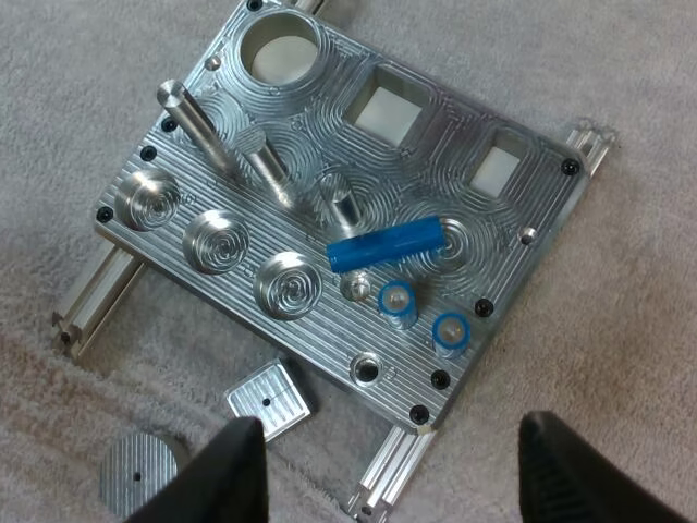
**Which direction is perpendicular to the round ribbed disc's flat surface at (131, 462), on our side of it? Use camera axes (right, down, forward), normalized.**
(-0.13, -0.29, -0.95)

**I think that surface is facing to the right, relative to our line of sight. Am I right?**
No

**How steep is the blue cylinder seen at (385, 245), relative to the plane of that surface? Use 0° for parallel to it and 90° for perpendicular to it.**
2 deg

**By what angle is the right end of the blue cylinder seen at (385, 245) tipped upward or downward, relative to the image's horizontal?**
Upward by 16 deg

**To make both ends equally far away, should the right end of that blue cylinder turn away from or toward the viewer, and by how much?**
Turn it away from the viewer by 2 deg

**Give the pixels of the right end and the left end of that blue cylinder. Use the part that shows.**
(442, 229) and (328, 261)

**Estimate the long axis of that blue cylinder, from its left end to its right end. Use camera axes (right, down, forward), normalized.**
(0.96, -0.27, -0.10)

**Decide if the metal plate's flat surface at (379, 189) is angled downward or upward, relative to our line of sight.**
Upward

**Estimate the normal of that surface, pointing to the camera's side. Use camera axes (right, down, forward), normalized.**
(-0.14, -0.24, -0.96)

